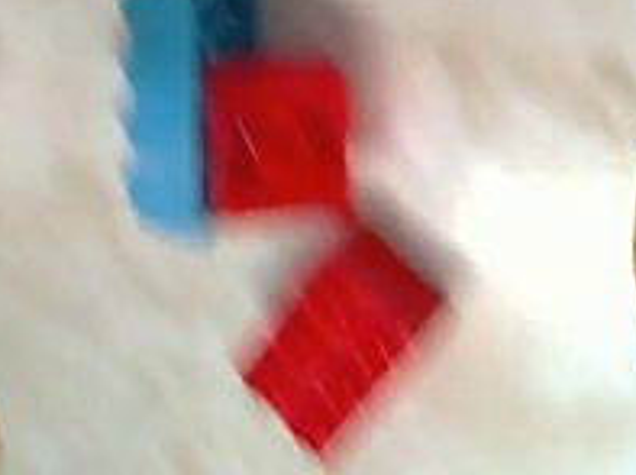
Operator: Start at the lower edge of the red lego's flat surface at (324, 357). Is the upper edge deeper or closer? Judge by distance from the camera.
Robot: closer
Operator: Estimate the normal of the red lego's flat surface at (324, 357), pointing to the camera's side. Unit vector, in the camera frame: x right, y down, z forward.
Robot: (-0.48, 0.41, -0.77)
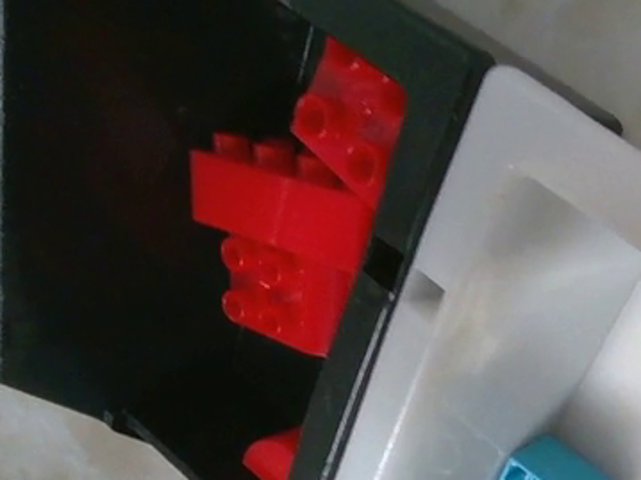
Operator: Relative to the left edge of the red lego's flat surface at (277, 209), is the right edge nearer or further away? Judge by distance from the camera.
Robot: nearer
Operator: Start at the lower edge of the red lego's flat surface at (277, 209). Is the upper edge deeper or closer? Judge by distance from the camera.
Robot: closer
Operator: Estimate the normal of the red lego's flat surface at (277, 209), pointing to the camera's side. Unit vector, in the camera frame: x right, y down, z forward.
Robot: (-0.72, 0.12, -0.69)
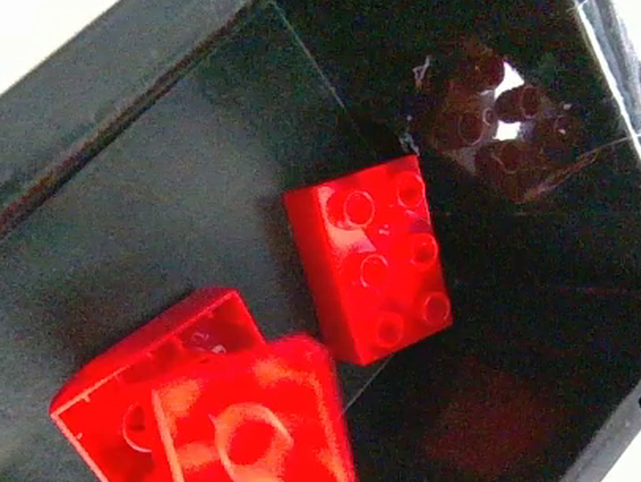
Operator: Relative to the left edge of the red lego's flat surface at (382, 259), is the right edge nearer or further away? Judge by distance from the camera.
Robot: further away
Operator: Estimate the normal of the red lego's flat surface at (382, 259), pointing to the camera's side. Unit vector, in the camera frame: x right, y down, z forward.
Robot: (0.42, 0.00, -0.91)
